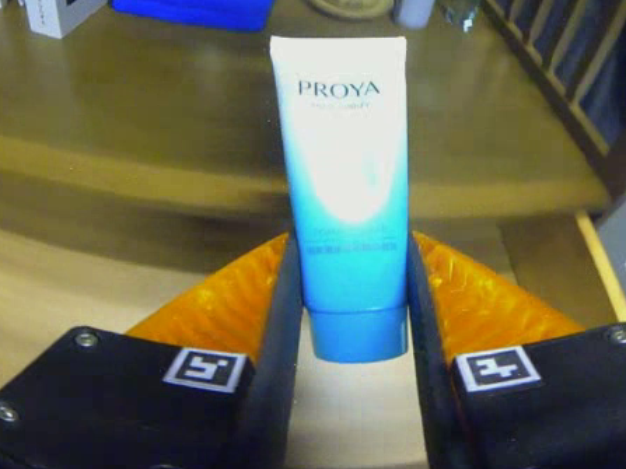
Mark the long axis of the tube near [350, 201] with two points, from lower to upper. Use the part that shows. [357, 364] and [343, 36]
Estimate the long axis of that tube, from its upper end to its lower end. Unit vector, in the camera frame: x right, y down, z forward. (0.04, 0.95, 0.30)
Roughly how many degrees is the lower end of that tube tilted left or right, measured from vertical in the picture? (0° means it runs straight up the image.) right by 2°
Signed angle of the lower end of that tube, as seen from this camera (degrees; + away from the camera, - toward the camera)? 16
